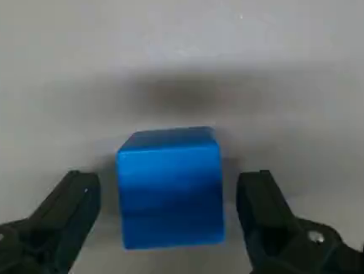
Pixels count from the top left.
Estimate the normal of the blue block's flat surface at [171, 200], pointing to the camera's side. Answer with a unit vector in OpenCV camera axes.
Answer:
x=0.00, y=0.17, z=-0.99
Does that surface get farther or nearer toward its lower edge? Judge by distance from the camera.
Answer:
farther
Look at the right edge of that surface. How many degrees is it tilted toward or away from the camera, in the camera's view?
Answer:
toward by 2 degrees
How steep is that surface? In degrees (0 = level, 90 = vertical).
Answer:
2 degrees
